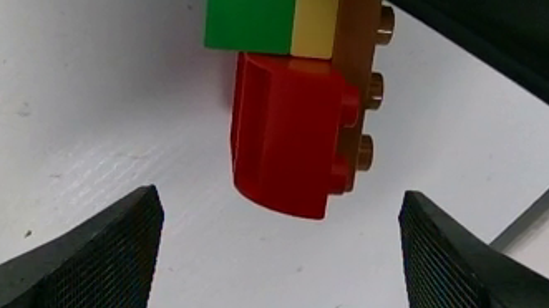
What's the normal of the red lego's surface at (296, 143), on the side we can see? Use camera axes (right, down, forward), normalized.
(-0.02, 0.34, -0.94)
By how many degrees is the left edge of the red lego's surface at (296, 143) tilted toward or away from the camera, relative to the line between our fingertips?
2 deg toward
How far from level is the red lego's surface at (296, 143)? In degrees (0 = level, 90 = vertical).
24 deg
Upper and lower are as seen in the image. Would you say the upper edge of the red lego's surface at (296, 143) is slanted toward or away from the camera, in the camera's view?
toward
